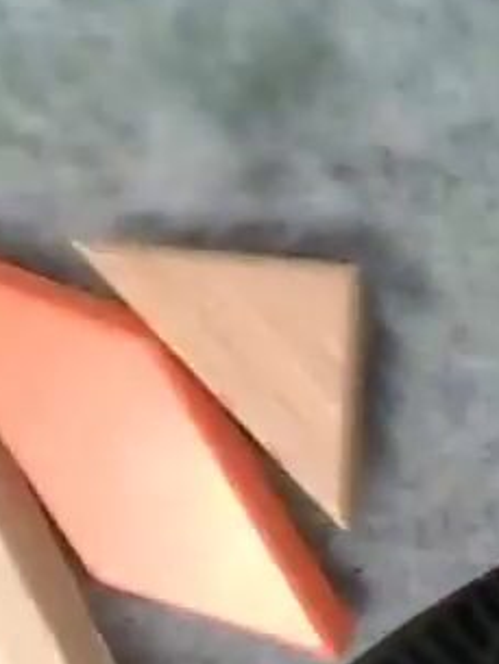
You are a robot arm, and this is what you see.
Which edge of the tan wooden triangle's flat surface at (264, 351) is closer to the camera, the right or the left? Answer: the right edge
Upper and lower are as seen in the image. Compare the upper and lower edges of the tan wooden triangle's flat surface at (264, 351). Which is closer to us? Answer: the upper edge
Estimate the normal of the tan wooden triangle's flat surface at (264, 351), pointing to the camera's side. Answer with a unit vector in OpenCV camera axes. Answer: (-0.39, 0.17, -0.90)
